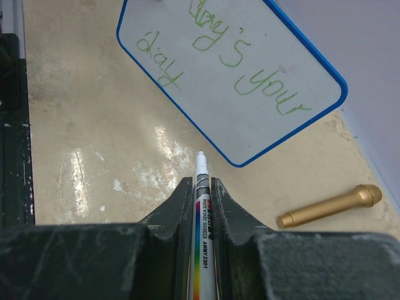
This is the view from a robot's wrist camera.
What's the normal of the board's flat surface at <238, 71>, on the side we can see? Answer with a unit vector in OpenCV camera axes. x=-0.57, y=0.51, z=-0.64
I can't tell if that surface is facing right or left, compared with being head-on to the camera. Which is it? left
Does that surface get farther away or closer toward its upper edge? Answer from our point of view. closer
